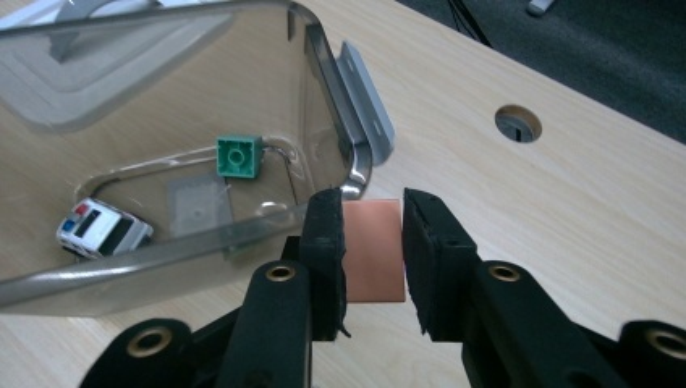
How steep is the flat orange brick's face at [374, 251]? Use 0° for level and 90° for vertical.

14 degrees

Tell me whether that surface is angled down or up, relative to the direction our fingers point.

up

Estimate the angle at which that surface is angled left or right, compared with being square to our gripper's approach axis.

left by 5 degrees

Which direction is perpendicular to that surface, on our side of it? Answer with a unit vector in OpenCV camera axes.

x=-0.06, y=-0.24, z=-0.97

